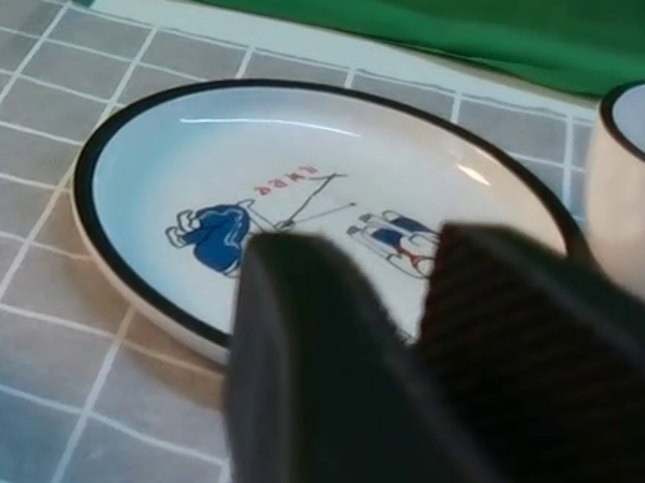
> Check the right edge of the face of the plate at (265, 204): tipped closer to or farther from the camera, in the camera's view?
farther from the camera
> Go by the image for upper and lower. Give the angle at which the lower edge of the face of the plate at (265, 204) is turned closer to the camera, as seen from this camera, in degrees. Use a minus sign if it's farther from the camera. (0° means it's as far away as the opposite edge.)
51
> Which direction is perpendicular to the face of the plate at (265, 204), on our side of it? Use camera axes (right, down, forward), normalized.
[0.19, -0.75, -0.63]
